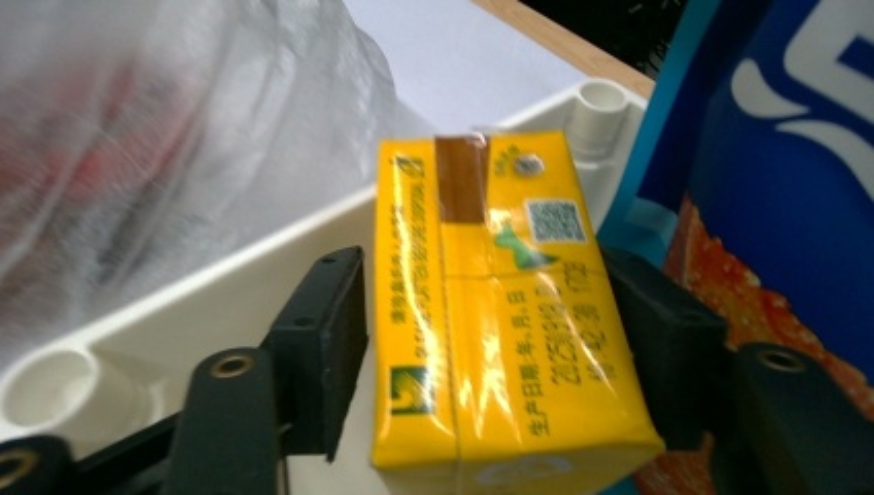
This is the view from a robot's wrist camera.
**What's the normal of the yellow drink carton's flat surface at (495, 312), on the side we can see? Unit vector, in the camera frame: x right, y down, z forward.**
(-0.01, -0.55, -0.83)

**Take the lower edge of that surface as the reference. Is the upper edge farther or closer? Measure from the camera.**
Farther.

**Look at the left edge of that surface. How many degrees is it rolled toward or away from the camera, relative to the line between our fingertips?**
1 degree away from the camera.

